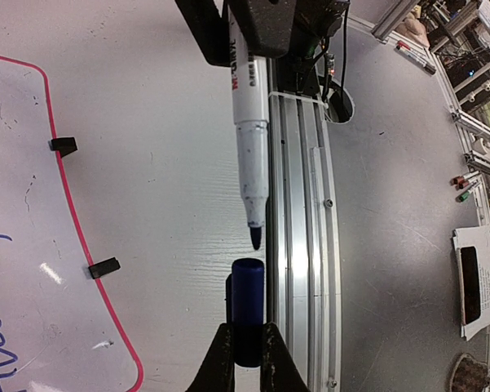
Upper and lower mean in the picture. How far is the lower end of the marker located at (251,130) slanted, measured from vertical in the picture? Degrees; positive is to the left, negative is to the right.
-5
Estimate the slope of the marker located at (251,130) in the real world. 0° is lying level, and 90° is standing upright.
25°
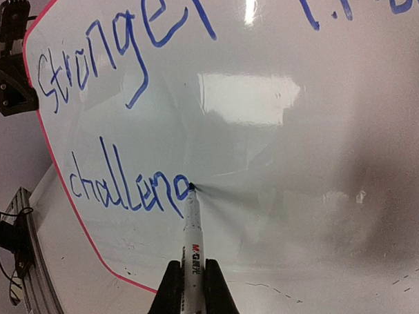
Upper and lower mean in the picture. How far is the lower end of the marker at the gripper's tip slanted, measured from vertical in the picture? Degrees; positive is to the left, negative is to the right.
-1
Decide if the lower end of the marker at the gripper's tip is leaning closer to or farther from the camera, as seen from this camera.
Closer to the camera
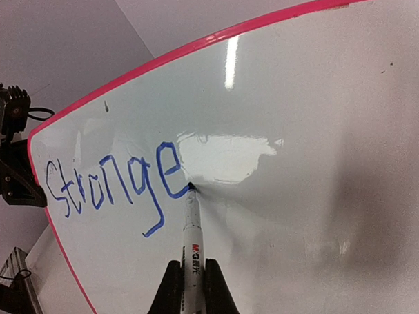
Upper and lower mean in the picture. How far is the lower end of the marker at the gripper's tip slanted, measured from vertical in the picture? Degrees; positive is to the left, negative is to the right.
-1
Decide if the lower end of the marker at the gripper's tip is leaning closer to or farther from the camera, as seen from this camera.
Closer to the camera
